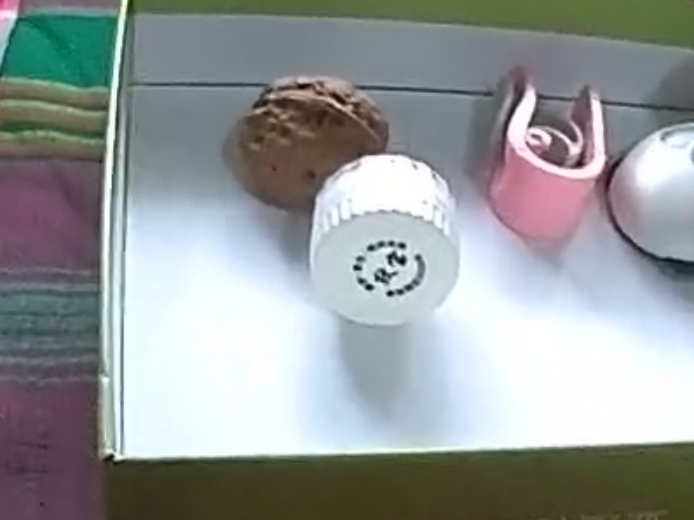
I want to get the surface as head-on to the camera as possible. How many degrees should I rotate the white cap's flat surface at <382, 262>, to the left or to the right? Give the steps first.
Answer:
Normal (right, down, forward): [0.00, 0.56, -0.83]
Result: Turn it 2° to the left
